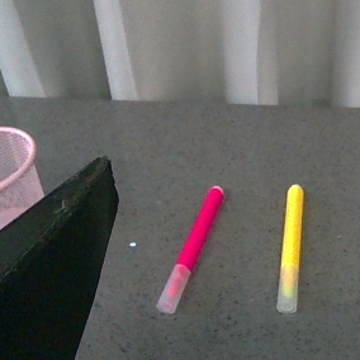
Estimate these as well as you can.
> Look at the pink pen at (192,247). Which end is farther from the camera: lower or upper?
upper
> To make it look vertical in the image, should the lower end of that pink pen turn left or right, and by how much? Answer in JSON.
{"turn": "right", "degrees": 24}
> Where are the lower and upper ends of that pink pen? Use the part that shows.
(163,312) and (220,187)
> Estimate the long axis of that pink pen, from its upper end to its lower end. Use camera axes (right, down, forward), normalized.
[-0.36, 0.65, -0.67]
